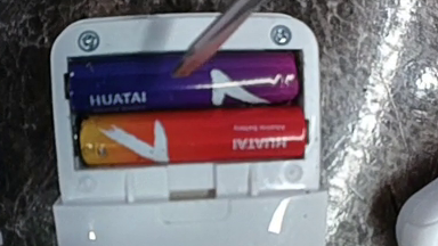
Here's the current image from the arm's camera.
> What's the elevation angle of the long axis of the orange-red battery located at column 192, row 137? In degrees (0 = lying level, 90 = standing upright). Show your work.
Ends: right column 306, row 131; left column 79, row 145
Axis, left to right (right, down, forward): x=0.99, y=-0.06, z=0.10
Up: x=0.06, y=0.07, z=-1.00
Result: 3°
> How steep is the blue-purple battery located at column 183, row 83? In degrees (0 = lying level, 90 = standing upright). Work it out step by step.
Ends: right column 299, row 82; left column 68, row 88
Axis, left to right (right, down, forward): x=0.99, y=-0.03, z=0.13
Up: x=0.06, y=0.07, z=-1.00
Result: 4°
